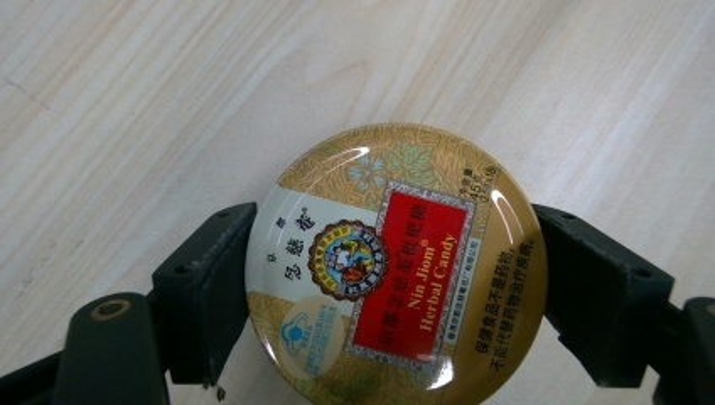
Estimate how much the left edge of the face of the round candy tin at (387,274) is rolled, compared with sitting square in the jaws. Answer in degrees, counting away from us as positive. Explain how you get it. Normal (right, down, forward): x=-0.02, y=-0.05, z=-1.00
Line between the fingertips: x=1.00, y=0.00, z=0.00
Result: 1
